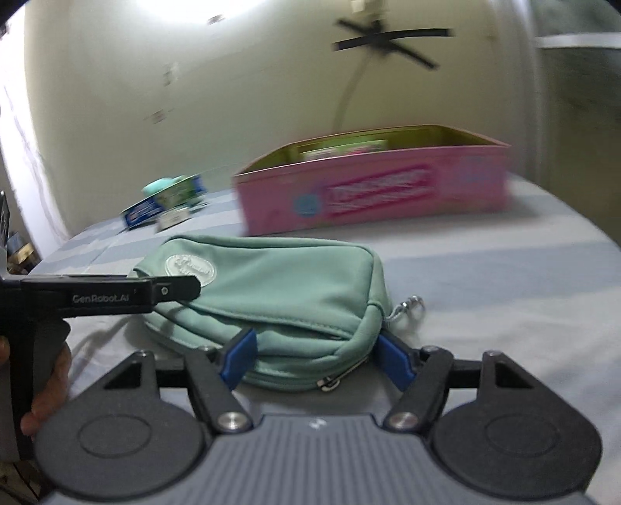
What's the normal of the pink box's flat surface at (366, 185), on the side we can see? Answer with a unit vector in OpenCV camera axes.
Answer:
(-0.19, 0.49, -0.85)
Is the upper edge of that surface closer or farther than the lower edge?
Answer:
closer
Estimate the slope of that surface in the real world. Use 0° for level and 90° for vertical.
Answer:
88 degrees
